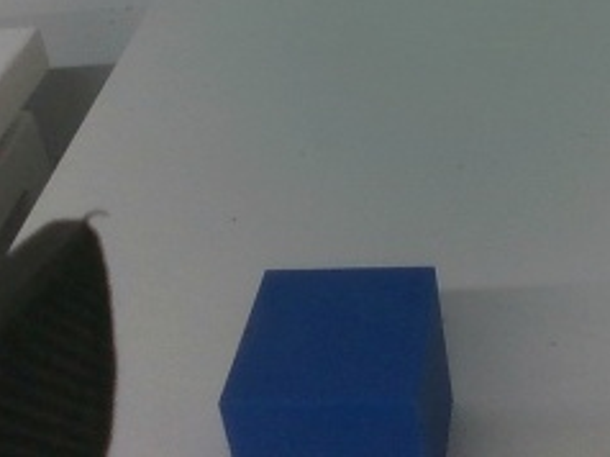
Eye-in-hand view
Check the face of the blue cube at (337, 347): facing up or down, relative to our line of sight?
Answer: Up
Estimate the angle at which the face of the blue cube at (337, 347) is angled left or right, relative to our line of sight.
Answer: 13° left
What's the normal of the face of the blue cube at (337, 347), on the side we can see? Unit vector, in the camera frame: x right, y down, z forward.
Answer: [-0.18, -0.76, -0.63]
